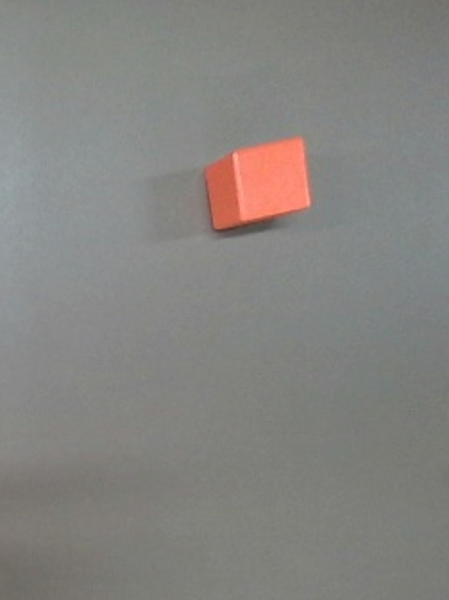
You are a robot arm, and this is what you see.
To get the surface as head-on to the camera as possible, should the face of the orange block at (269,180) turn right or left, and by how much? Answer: turn it left by 25°
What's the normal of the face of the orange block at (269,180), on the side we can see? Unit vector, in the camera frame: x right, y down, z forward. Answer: (0.39, -0.02, -0.92)
